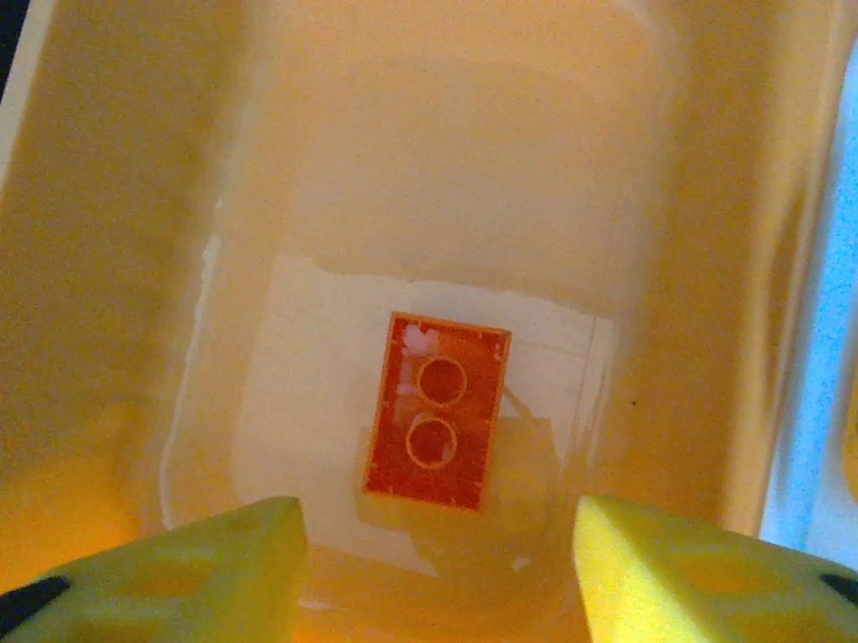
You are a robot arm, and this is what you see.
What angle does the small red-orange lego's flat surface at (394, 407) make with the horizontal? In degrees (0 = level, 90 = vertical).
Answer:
2 degrees
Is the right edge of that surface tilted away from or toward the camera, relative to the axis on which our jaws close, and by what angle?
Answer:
Toward the camera by 5 degrees
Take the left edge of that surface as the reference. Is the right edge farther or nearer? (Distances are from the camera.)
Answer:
Nearer
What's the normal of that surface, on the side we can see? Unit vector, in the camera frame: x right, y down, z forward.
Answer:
x=-0.10, y=-0.10, z=-0.99
